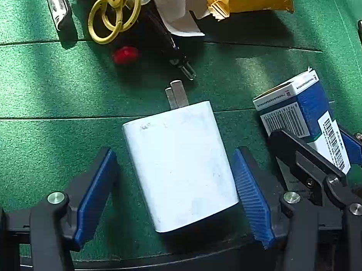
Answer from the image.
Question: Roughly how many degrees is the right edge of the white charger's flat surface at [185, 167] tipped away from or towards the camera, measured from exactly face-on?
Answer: 16 degrees away from the camera.

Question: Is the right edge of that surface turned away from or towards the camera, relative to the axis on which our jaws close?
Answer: Away from the camera.

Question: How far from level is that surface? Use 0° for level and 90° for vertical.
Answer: 1 degree.

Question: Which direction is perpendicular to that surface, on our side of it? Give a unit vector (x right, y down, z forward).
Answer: x=0.25, y=-0.09, z=-0.96

